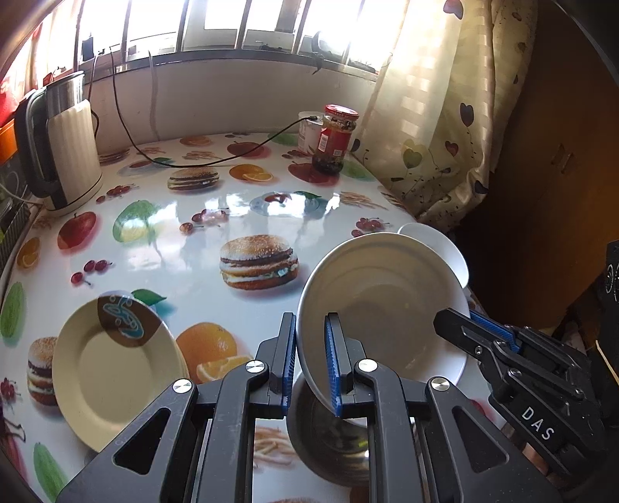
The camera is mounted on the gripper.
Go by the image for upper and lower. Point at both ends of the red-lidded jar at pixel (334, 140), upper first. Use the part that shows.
(343, 106) and (326, 174)
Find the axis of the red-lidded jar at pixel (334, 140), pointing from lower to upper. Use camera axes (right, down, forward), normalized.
[0.17, -0.69, -0.71]
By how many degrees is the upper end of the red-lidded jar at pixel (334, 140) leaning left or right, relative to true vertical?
2° left
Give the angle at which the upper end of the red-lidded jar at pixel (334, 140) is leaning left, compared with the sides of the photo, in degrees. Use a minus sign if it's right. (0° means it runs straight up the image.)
-14
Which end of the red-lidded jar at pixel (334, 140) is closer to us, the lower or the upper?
Upper
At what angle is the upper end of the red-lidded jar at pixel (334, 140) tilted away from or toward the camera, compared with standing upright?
1° away
